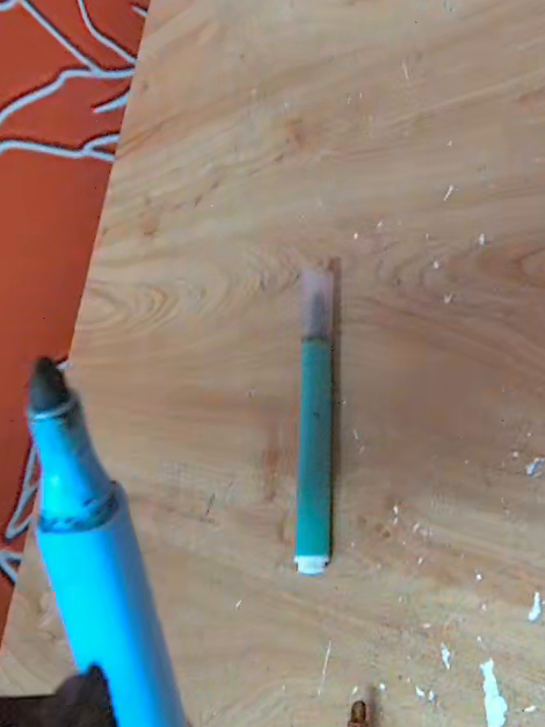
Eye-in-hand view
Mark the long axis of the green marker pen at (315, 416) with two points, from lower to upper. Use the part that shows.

(311, 574) and (319, 267)

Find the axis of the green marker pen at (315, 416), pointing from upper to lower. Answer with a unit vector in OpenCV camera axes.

[-0.04, 0.95, -0.30]

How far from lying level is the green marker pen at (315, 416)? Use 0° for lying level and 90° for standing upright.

1°

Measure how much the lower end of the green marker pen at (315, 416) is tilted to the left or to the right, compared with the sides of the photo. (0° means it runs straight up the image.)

1° to the left

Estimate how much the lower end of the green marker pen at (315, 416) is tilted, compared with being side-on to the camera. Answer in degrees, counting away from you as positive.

-15

